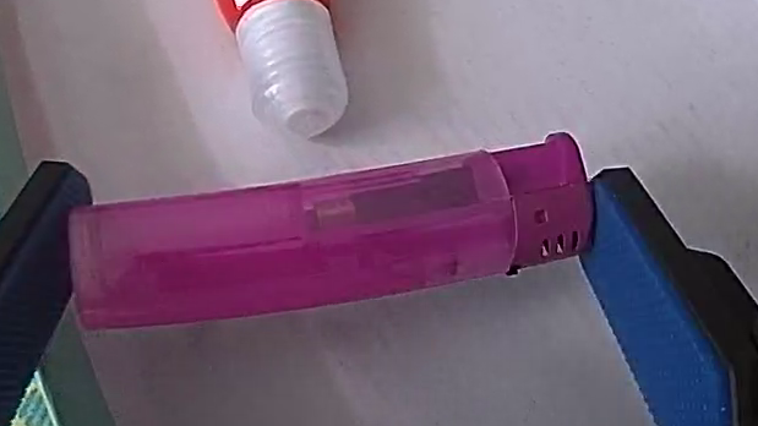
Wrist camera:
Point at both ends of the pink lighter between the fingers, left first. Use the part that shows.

column 71, row 279 and column 588, row 185

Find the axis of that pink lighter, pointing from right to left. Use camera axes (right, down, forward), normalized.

x=-0.97, y=0.19, z=-0.18

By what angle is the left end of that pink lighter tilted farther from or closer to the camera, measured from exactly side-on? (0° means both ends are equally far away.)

Closer to the camera by 7°.

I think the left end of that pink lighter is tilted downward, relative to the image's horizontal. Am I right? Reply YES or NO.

YES

